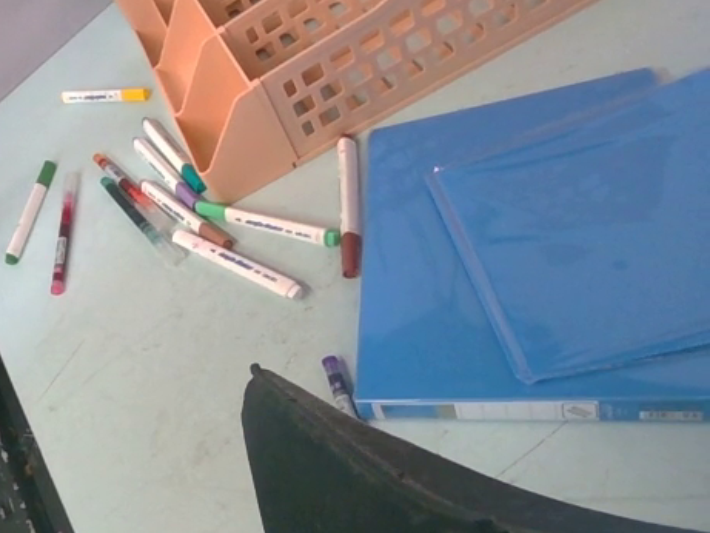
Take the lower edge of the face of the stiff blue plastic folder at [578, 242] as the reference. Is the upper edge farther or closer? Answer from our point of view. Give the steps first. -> Normal (right, down, forward): [-0.25, -0.59, -0.77]
Result: farther
